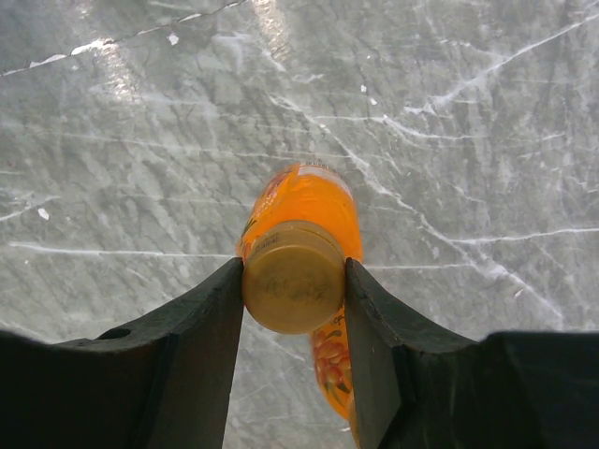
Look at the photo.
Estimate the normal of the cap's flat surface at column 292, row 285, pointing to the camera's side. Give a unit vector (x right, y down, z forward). (0.06, 0.28, -0.96)
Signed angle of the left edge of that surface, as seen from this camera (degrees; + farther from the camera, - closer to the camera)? -3
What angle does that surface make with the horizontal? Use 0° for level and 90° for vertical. 1°
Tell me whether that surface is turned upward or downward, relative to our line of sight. downward
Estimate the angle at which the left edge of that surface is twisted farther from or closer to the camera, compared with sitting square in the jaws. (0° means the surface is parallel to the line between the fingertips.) closer to the camera by 5°
